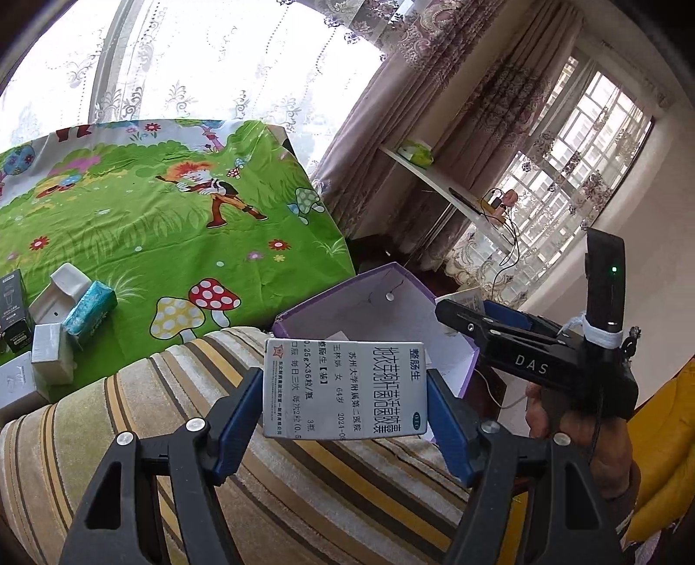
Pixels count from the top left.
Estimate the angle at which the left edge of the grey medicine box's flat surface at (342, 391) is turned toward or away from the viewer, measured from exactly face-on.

toward the viewer by 8°

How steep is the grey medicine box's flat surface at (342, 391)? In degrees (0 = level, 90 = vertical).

29°

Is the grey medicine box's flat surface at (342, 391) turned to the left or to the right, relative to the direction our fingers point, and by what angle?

to the right by 9°

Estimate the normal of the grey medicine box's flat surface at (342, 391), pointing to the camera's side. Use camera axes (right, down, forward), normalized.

x=0.15, y=-0.41, z=-0.90

